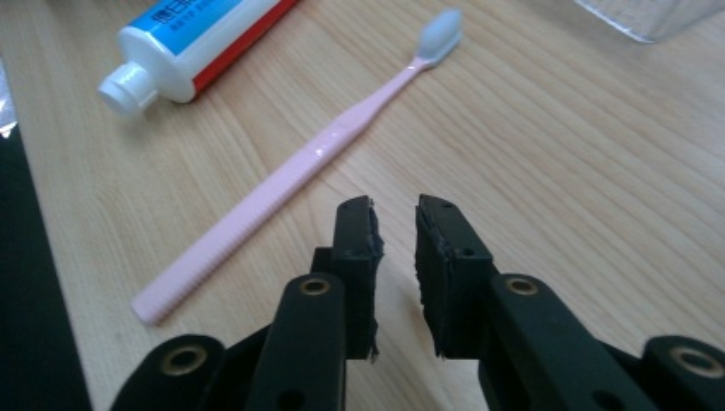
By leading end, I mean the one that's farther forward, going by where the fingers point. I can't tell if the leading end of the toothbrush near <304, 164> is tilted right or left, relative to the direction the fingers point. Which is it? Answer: right
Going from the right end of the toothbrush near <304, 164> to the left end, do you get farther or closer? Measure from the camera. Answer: closer
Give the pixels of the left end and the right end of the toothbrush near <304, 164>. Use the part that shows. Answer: <137, 315> and <466, 20>
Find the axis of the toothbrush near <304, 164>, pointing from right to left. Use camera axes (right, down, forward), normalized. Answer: (-0.66, 0.67, -0.33)
